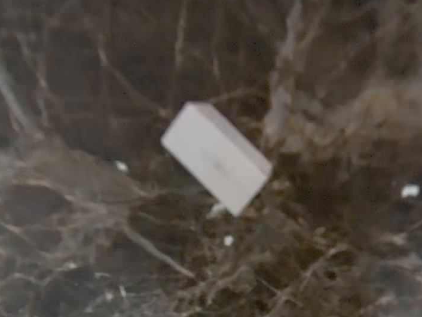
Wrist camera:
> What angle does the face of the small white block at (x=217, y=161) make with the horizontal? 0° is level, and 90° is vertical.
3°.
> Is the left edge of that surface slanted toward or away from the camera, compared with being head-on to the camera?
Away from the camera.
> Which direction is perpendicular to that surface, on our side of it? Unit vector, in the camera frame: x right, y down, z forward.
x=-0.17, y=0.08, z=-0.98
